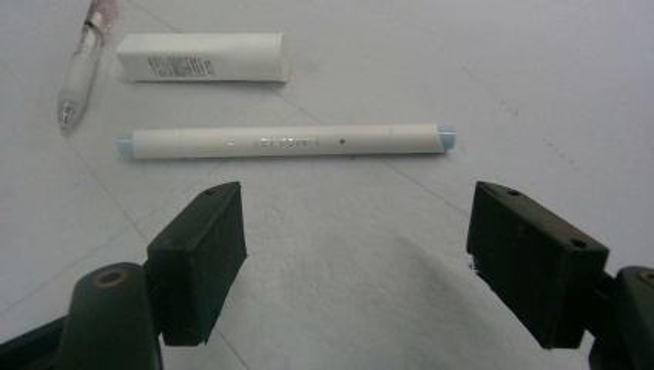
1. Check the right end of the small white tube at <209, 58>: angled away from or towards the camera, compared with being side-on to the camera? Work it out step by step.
Ends: right <288, 59>; left <117, 57>
Axis, left to right (right, down, forward): x=1.00, y=0.05, z=-0.07
Result: towards
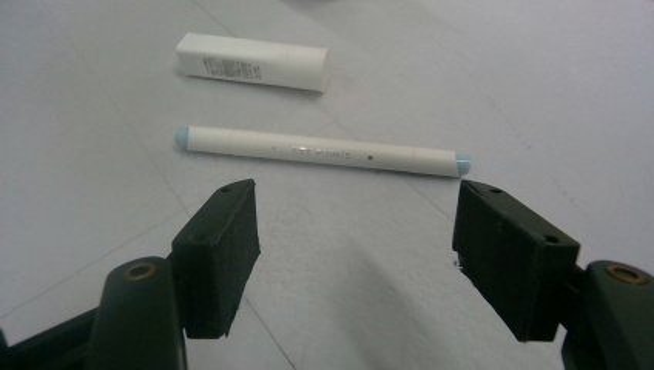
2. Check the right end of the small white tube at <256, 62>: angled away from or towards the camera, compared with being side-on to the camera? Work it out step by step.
Ends: right <328, 71>; left <176, 53>
Axis, left to right (right, down, forward): x=0.98, y=0.16, z=-0.11
Result: towards
